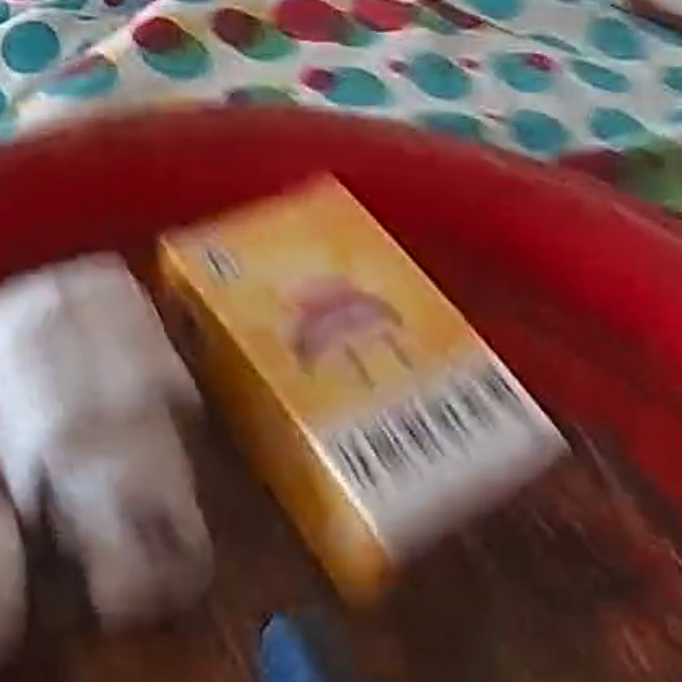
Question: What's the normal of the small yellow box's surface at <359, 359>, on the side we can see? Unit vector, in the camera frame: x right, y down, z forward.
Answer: [0.18, -0.61, -0.77]

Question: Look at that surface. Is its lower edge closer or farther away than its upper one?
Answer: Closer

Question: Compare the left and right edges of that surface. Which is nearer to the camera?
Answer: Left

